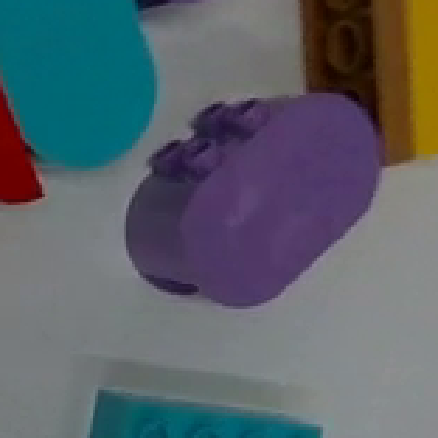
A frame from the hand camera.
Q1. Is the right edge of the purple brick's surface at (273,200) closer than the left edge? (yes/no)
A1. no

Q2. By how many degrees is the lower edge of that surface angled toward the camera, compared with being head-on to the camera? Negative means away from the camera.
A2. -4

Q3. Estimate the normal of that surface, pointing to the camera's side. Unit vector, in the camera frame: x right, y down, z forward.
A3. (0.51, 0.07, -0.86)

